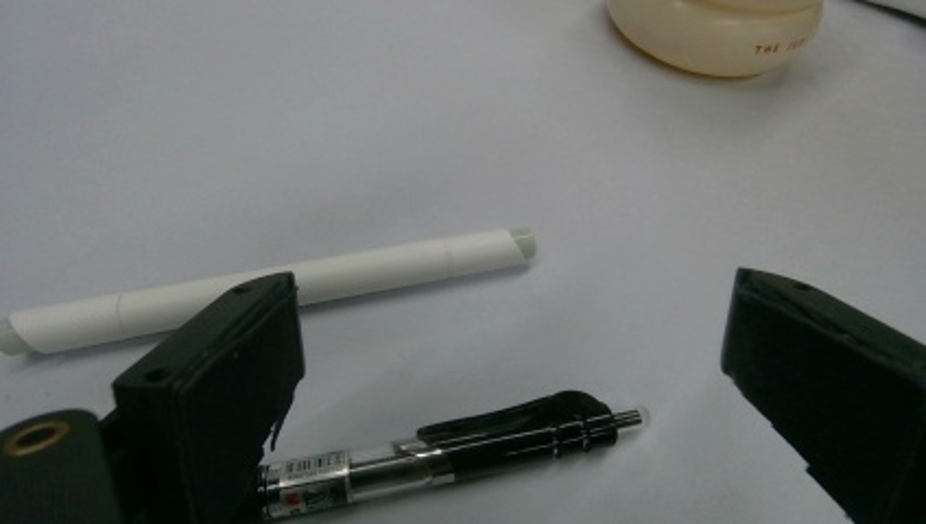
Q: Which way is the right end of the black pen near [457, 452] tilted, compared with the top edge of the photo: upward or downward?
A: up
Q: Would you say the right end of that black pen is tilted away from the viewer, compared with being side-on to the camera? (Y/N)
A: Y
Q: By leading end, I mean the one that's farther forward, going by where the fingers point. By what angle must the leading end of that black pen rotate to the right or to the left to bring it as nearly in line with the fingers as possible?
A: turn it 75 deg left
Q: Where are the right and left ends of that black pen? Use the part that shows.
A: [642, 404] and [258, 501]
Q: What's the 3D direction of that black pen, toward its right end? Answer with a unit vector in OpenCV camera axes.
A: [0.96, -0.16, 0.23]
